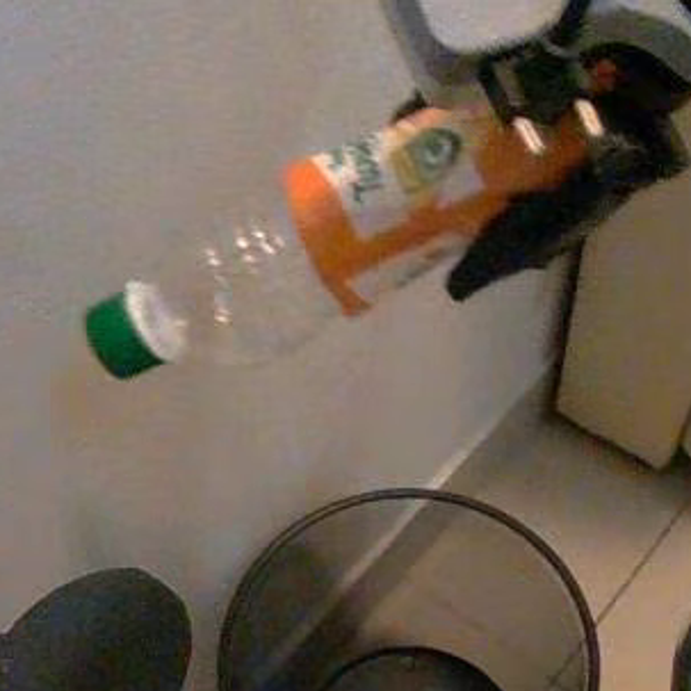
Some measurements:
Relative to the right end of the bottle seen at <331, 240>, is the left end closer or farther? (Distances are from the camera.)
Farther.
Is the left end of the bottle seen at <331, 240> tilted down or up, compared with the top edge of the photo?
Down.
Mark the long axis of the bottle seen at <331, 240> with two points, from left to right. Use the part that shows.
<104, 368> and <571, 107>
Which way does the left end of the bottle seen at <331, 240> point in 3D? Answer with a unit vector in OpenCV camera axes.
(-0.81, 0.39, 0.45)
